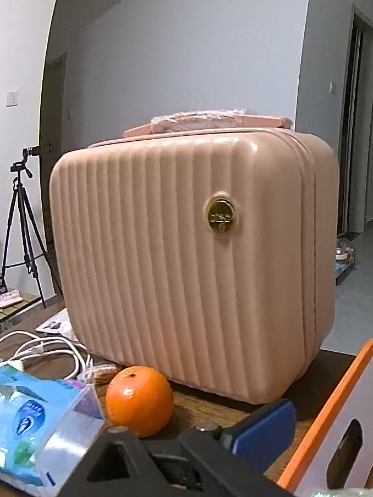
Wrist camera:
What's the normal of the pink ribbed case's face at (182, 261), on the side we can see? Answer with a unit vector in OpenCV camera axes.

(-0.62, 0.25, -0.74)

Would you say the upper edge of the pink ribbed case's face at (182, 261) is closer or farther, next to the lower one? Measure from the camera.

closer

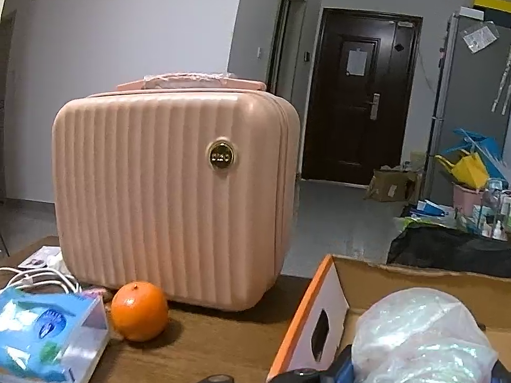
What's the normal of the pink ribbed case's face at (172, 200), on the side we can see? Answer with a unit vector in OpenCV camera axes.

(-0.31, 0.21, -0.93)

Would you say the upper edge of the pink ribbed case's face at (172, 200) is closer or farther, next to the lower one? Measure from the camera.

closer

